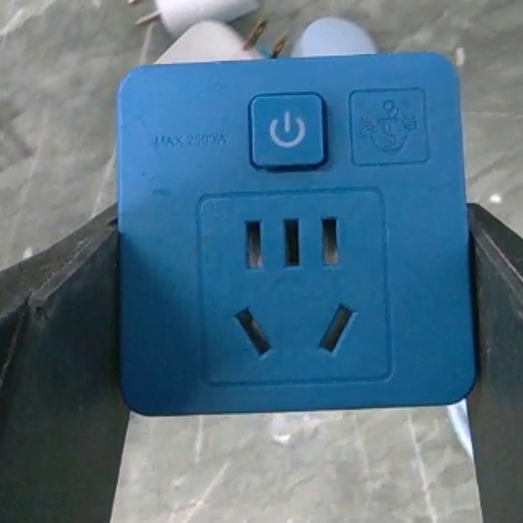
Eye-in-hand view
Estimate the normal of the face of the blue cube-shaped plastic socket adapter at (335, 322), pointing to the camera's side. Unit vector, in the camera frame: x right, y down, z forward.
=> [-0.11, 0.09, -0.99]
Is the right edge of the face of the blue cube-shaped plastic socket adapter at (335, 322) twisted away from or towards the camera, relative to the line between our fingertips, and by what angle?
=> 0°
